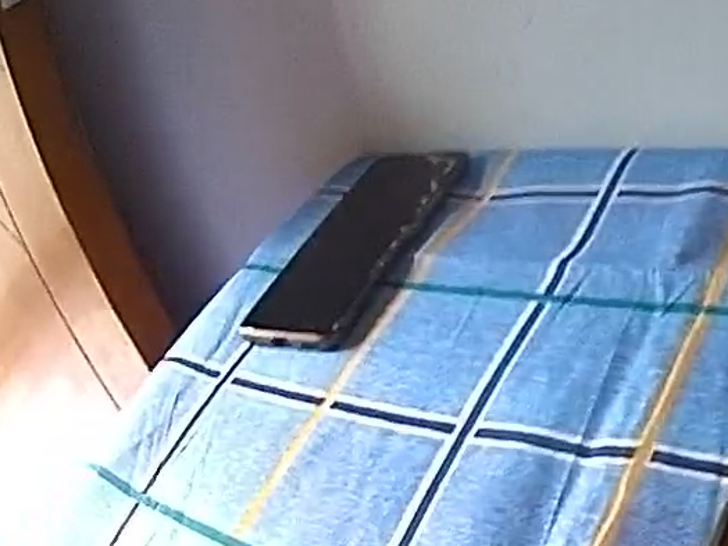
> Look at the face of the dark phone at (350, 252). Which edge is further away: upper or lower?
The upper edge
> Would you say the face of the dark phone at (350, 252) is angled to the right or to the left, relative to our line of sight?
To the left
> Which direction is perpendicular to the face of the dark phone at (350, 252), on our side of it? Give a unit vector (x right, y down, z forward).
(-0.41, -0.78, -0.47)
